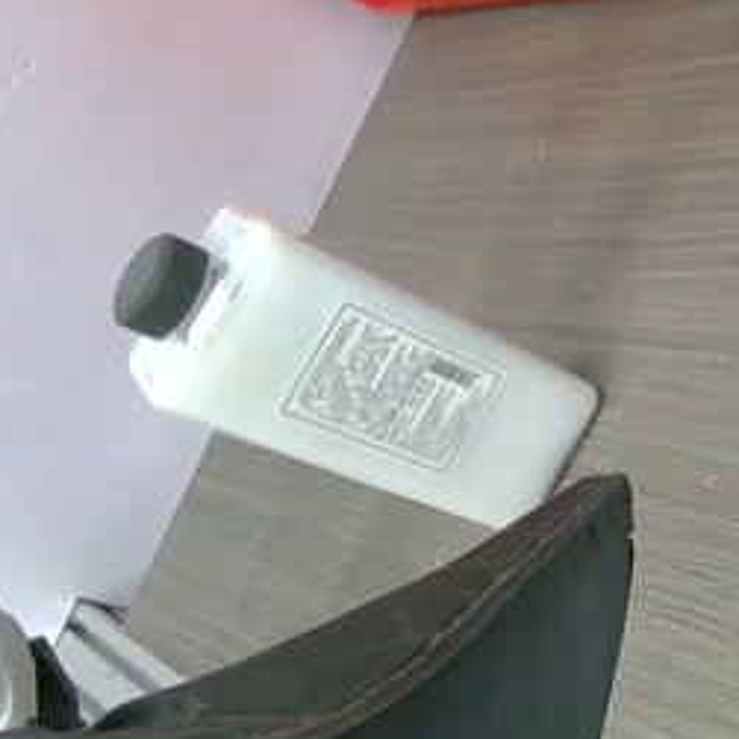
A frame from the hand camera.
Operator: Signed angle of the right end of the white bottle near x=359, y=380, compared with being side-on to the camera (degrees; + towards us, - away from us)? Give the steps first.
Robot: Ends: right x=568, y=466; left x=119, y=282
Axis, left to right (right, down, forward): (0.83, 0.38, 0.40)
Result: -25
